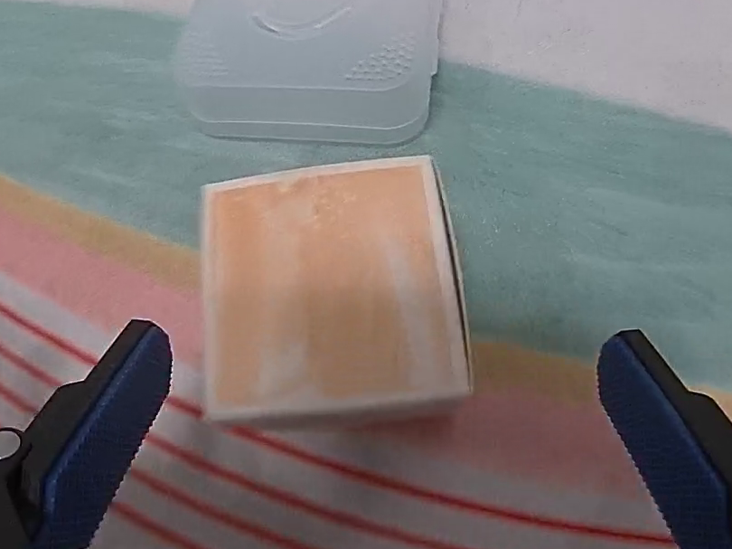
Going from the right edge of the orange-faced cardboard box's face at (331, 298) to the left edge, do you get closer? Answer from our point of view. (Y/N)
N
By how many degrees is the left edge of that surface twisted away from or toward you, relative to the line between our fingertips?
Away by 5°.
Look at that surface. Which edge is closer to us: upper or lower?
Lower.
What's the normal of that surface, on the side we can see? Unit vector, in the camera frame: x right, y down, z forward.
(-0.10, -0.28, -0.95)
